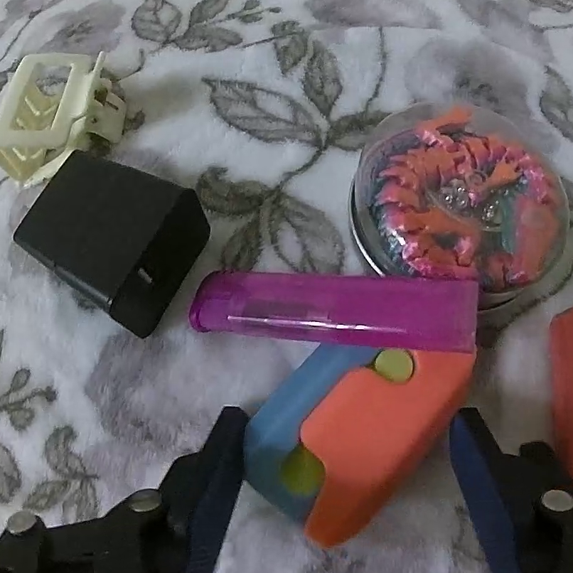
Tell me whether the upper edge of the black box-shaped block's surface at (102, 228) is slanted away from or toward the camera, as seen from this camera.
away from the camera

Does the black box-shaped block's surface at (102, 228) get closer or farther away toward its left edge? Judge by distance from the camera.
farther away

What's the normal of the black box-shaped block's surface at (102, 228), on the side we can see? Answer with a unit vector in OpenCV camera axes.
x=-0.10, y=-0.36, z=-0.93

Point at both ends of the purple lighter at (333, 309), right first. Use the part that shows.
(476, 320) and (190, 298)

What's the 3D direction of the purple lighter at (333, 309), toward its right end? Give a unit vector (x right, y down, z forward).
x=0.93, y=0.06, z=-0.37

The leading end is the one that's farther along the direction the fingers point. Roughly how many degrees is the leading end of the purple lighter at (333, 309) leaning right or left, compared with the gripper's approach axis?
left by 75 degrees

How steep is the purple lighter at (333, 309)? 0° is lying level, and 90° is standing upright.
18 degrees

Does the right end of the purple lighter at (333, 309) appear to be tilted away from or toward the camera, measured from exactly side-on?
toward the camera

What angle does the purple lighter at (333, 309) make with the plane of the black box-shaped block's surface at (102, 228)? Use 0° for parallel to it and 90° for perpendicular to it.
13 degrees

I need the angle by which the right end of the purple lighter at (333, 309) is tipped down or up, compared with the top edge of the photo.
down by 4 degrees

